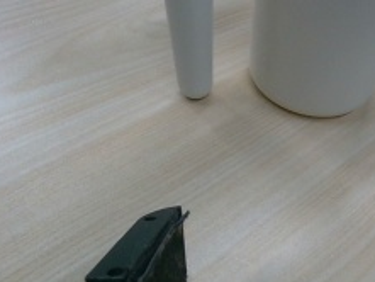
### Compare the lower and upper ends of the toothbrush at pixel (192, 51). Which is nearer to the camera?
upper

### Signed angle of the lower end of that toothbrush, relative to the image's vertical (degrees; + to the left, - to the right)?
-4

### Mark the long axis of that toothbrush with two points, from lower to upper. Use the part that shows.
(196, 99) and (189, 0)

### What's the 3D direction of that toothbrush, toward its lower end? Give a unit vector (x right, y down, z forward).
[0.06, 0.65, 0.76]

